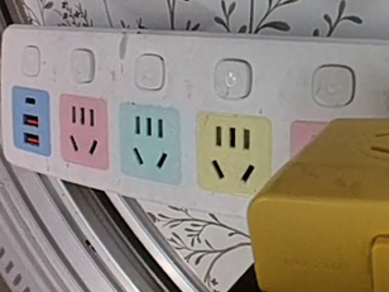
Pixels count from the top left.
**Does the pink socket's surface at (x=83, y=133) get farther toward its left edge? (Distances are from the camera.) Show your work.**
Normal (right, down, forward): (-0.47, 0.19, -0.86)
Result: Yes.

